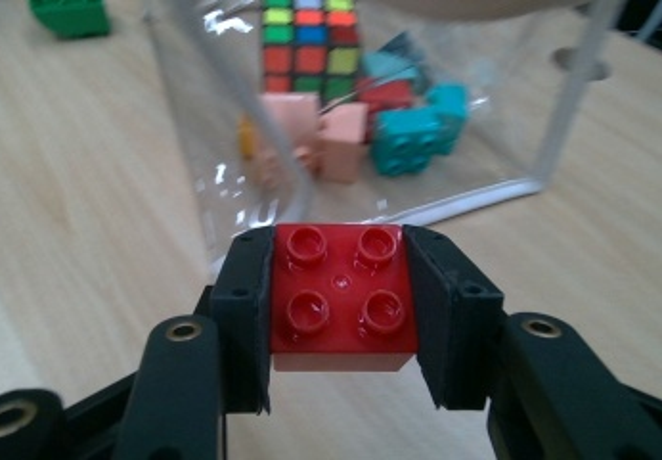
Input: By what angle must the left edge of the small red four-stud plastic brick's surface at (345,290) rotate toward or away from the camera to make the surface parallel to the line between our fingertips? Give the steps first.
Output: Normal (right, down, forward): (0.09, -0.49, -0.87)
Line between the fingertips: (1.00, 0.01, 0.07)
Result: turn it away from the camera by 1°
